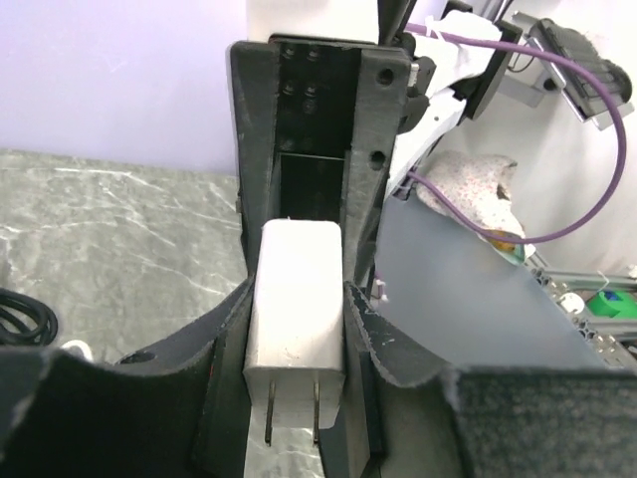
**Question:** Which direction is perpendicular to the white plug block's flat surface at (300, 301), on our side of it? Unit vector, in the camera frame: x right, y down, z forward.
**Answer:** [0.08, -0.67, -0.74]

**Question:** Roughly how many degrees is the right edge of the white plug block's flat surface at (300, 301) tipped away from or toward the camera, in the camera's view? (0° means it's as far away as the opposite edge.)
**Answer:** away from the camera by 3 deg

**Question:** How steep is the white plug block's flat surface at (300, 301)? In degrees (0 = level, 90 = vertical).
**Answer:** 15 deg

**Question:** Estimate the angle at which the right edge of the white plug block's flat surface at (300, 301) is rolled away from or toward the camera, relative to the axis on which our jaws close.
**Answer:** away from the camera by 4 deg

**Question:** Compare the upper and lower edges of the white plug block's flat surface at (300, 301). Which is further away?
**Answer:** the upper edge

